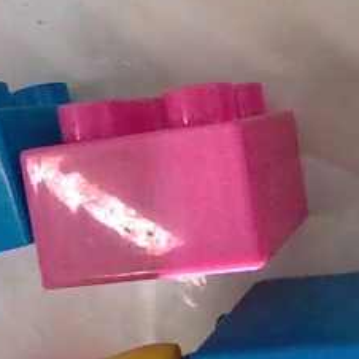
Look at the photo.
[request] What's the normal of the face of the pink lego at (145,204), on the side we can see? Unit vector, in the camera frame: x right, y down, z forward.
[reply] x=-0.39, y=0.14, z=-0.91
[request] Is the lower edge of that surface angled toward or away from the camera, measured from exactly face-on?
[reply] Away.
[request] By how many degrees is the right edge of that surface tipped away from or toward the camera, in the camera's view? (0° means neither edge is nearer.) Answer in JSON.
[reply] {"direction": "toward", "degrees": 26}
